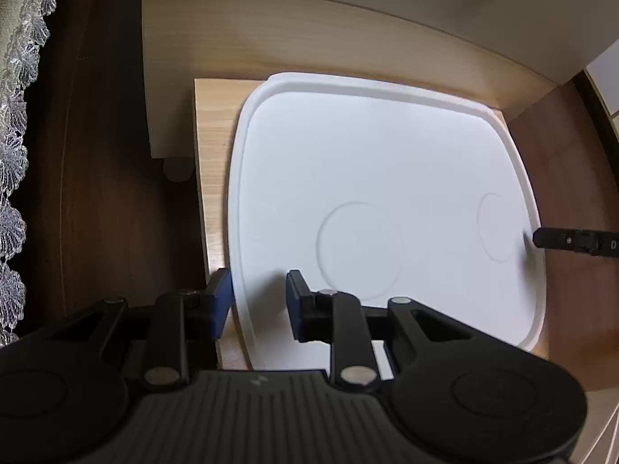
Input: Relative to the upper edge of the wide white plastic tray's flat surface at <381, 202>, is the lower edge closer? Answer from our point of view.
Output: yes
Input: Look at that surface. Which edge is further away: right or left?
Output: the right edge
